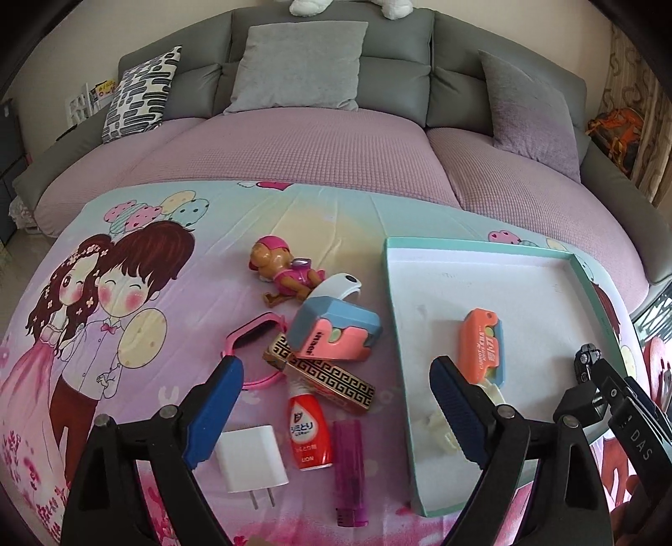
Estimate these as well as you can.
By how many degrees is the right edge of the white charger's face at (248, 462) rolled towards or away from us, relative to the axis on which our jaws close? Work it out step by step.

Normal (right, down, forward): (0.16, -0.65, -0.74)
Line between the fingertips: (1.00, 0.01, 0.02)
Result: 8 degrees away

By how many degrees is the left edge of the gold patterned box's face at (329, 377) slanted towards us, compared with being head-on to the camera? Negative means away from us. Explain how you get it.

Normal (right, down, forward): (0.37, -0.70, -0.61)
Result: 23

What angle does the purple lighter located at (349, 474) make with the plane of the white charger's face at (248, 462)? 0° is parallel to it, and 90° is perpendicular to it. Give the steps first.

Ends: upper (347, 420); lower (351, 527)
Axis, lower to upper (right, down, forward): (-0.03, -0.73, 0.68)
Other normal: (0.16, -0.65, -0.74)
Result: 2 degrees

